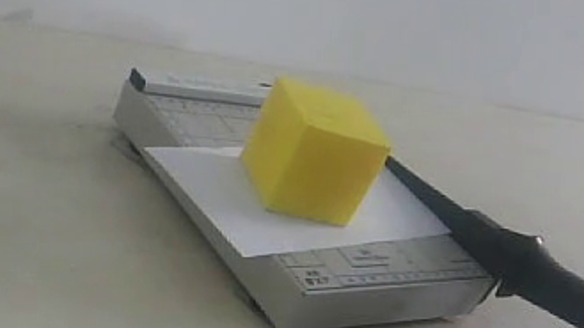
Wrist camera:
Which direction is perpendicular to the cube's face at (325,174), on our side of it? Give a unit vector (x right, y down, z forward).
[0.19, 0.54, -0.82]
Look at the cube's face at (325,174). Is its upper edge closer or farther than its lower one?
Closer
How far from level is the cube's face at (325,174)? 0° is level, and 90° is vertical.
87°
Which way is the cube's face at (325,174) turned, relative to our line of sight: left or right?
Right
